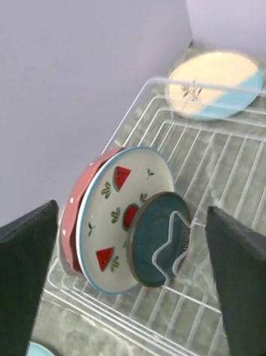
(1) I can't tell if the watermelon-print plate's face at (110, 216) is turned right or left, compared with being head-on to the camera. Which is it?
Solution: Right
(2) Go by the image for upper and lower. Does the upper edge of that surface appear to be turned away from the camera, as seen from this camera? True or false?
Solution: False
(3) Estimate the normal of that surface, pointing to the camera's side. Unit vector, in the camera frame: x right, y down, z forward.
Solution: x=0.78, y=0.15, z=-0.61
